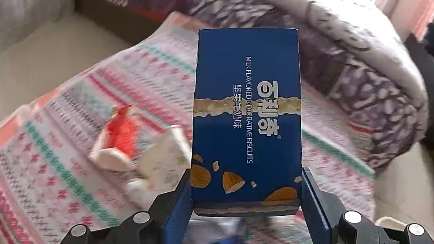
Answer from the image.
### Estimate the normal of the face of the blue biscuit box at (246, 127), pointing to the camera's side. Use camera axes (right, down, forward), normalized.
x=-0.16, y=-0.10, z=-0.98

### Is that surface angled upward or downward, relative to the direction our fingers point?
up

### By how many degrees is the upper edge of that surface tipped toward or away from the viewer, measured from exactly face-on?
5° away

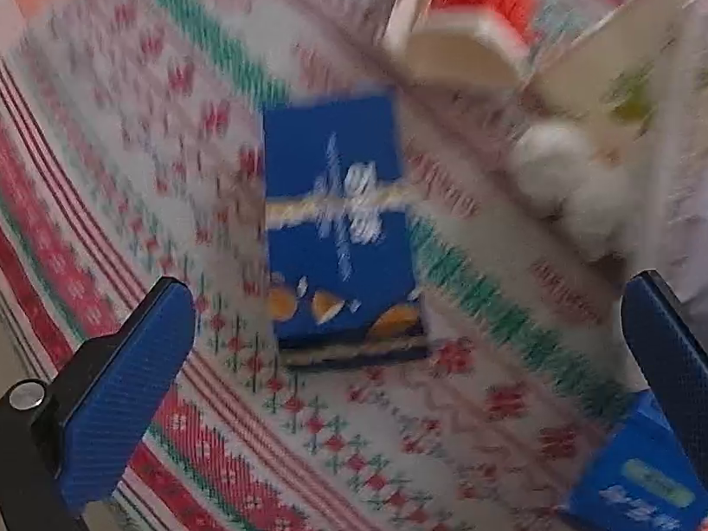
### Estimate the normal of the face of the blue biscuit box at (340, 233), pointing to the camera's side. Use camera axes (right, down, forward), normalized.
x=-0.10, y=-0.13, z=-0.99

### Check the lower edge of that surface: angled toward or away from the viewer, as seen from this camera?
toward

